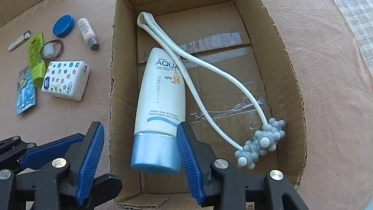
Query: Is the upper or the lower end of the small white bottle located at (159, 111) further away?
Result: Upper
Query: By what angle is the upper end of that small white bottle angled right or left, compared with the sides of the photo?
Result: 5 degrees right
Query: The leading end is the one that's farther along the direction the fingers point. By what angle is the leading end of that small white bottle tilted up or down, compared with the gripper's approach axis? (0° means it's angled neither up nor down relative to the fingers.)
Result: 42 degrees up
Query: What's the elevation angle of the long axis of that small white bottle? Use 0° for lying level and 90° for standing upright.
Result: 10 degrees
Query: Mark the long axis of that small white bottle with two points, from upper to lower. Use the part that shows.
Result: (164, 48) and (153, 173)
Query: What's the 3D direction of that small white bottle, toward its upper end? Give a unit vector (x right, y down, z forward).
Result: x=0.00, y=-0.90, z=0.43
